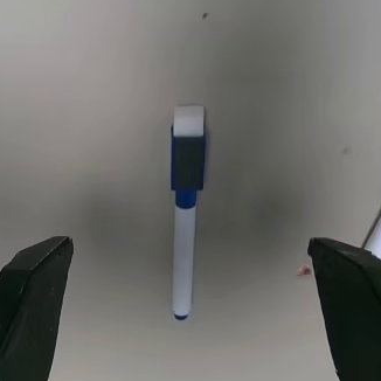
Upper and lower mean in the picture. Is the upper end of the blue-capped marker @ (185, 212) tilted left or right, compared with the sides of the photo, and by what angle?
3 deg right.
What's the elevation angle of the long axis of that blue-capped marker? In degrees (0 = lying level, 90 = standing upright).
4 deg.
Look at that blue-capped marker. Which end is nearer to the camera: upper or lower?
The upper end.
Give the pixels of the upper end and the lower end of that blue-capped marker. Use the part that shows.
(191, 105) and (179, 319)
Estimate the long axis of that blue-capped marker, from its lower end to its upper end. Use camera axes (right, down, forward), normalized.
[0.05, -0.79, -0.62]
